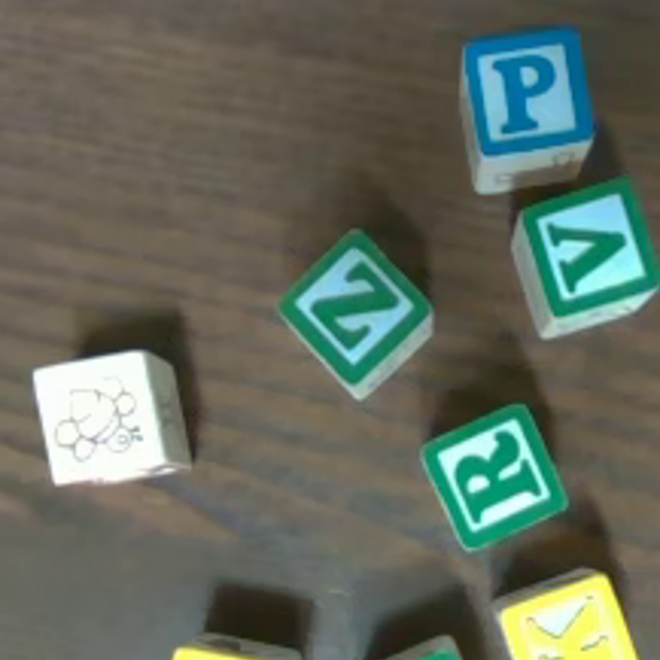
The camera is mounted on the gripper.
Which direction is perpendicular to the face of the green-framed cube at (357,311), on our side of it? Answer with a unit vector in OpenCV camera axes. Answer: [-0.10, -0.19, -0.98]
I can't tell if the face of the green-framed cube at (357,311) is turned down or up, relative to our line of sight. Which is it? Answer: up
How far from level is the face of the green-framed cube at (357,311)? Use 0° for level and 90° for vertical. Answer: 0°
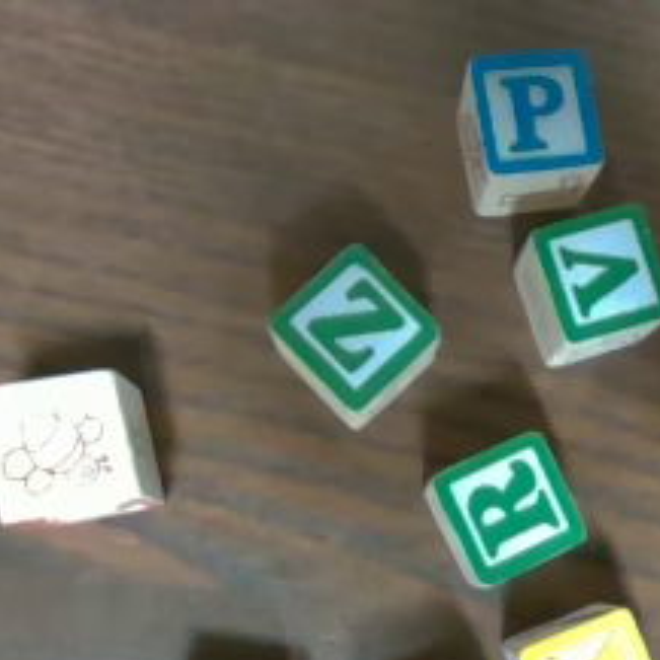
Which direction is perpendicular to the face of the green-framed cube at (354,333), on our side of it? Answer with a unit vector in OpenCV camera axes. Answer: [-0.03, -0.24, -0.97]
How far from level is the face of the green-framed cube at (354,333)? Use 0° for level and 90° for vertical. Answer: 1°
